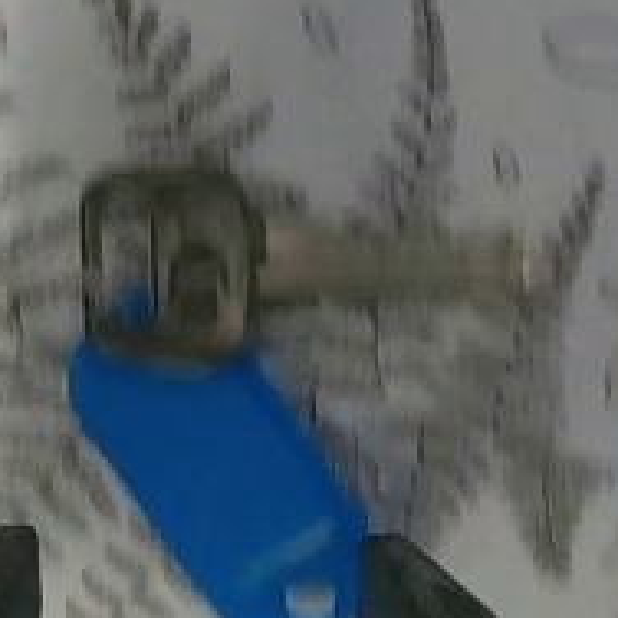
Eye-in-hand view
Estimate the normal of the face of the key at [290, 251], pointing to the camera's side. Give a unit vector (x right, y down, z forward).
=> x=-0.01, y=0.08, z=-1.00
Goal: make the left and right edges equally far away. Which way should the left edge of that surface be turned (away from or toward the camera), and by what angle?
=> turn it toward the camera by 1°
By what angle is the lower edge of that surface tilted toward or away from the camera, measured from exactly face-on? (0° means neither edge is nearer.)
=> away from the camera by 2°
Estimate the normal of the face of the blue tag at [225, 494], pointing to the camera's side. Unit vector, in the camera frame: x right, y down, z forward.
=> x=-0.13, y=0.22, z=-0.97
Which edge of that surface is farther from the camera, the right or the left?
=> the left edge
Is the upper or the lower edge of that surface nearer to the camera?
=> the upper edge
